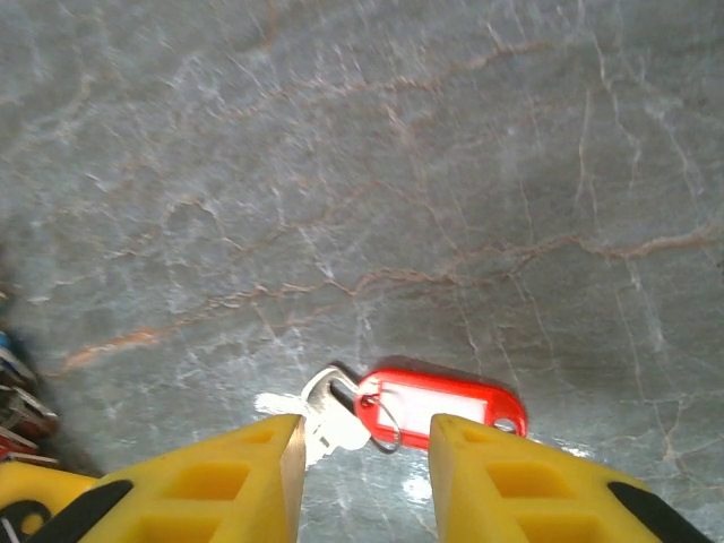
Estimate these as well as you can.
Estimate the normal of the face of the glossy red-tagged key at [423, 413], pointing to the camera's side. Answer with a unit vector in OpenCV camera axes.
[-0.34, 0.03, -0.94]

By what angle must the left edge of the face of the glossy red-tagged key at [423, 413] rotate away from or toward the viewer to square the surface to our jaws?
turn it toward the viewer by 20°

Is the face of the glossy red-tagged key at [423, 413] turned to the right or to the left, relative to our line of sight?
to the left

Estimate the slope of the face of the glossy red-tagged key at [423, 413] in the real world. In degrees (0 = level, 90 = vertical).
4°

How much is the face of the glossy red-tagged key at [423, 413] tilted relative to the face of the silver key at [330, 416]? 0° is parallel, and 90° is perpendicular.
4°

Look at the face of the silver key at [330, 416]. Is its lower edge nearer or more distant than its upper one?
more distant

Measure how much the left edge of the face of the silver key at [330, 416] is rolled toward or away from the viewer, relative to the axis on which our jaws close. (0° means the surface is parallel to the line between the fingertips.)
away from the viewer by 20°

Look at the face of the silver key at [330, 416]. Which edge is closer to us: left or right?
the right edge

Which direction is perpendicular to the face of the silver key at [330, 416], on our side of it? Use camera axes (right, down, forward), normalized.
[-0.35, 0.10, -0.93]

